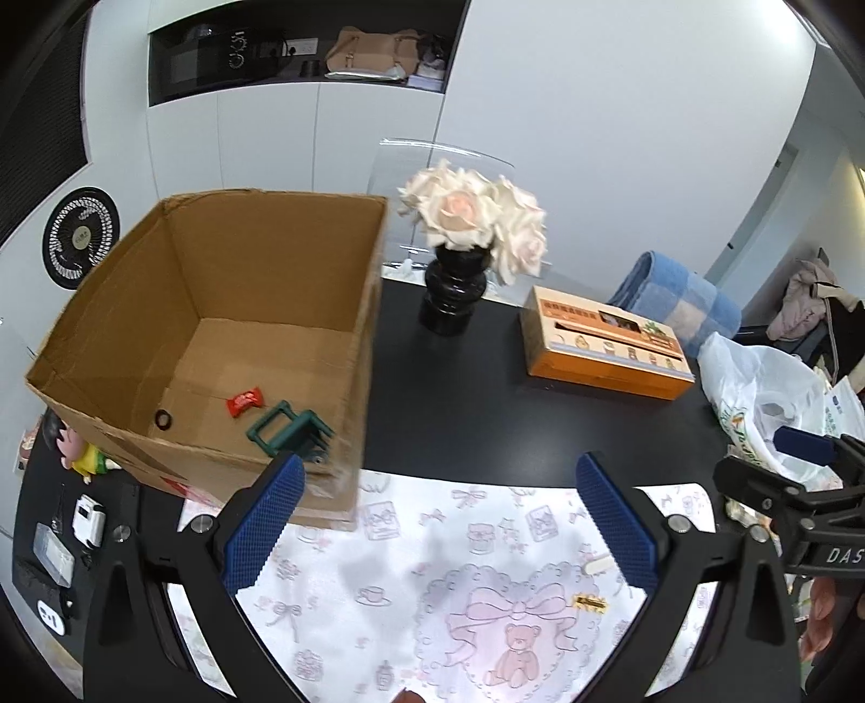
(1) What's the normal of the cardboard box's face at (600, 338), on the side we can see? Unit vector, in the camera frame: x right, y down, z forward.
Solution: [0.18, -0.60, -0.78]
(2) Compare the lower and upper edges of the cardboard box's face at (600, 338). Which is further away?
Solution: upper
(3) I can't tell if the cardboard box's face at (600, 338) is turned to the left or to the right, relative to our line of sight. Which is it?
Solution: right
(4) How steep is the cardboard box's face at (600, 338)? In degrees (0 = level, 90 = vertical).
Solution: 2°
